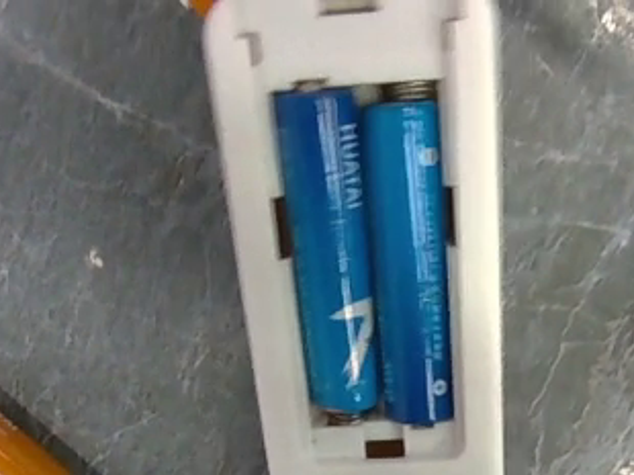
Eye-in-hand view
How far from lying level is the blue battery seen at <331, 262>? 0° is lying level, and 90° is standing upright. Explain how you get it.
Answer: Ends: lower <346, 417>; upper <315, 90>
Axis, upper to lower (right, down, forward): (0.09, 0.98, 0.15)
Up: (-0.13, 0.15, -0.98)
Result: 1 degree
